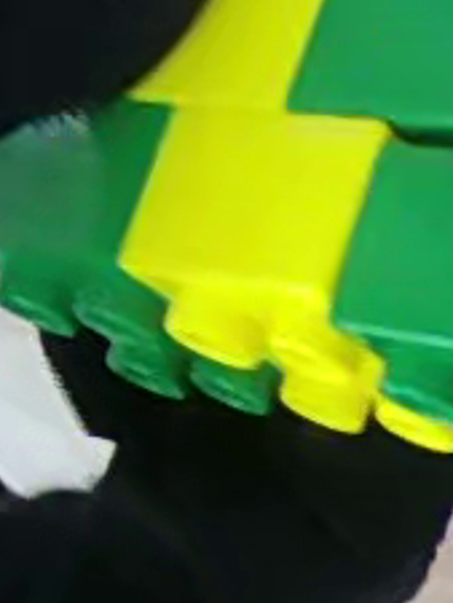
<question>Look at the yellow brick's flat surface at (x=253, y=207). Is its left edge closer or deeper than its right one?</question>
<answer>Deeper</answer>
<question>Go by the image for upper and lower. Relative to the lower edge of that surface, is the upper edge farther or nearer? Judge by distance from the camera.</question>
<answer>Farther</answer>
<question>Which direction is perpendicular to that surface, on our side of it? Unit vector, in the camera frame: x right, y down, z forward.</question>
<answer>x=-0.66, y=-0.42, z=-0.62</answer>
